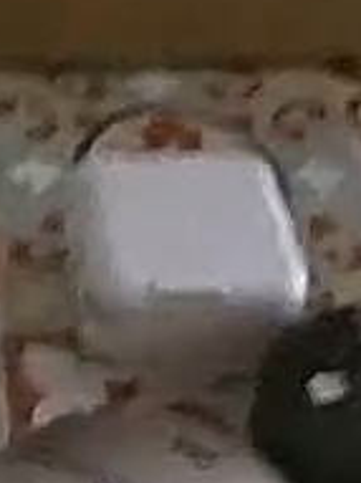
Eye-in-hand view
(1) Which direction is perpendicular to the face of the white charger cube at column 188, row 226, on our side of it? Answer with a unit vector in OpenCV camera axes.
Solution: [0.16, -0.71, -0.69]
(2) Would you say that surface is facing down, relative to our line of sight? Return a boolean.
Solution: false
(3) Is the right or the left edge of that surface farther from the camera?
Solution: right
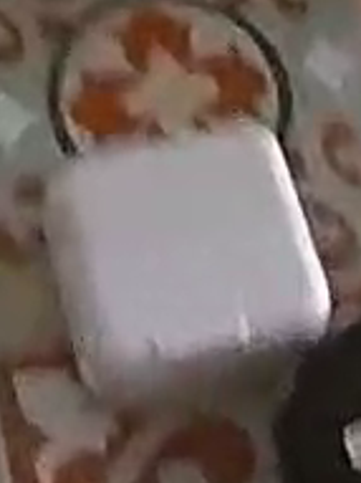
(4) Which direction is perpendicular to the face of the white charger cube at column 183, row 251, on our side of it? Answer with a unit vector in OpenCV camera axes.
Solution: [0.09, -0.41, -0.91]
